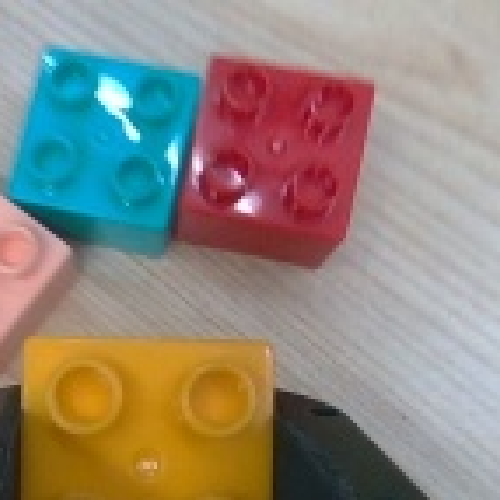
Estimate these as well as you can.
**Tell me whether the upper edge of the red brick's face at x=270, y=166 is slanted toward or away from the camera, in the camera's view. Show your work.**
Normal (right, down, forward): (0.17, -0.27, -0.95)
Result: away from the camera

